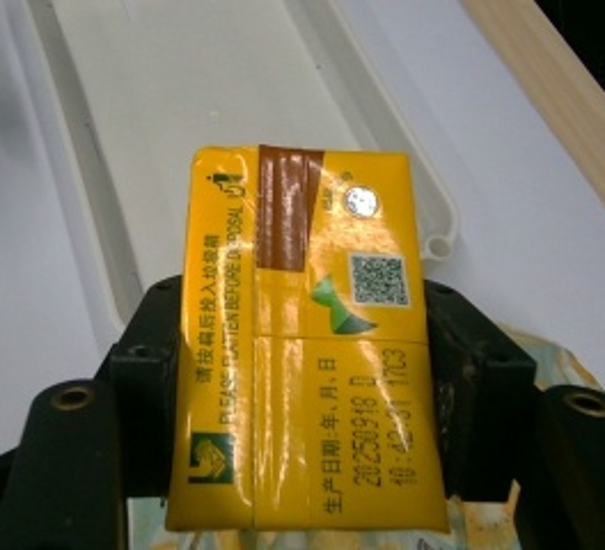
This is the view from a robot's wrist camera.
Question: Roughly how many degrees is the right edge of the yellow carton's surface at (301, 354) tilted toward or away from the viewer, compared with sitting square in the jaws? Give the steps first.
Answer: Normal (right, down, forward): (0.13, -0.33, -0.94)
Line between the fingertips: (0.99, 0.01, 0.11)
Result: 1 degree away

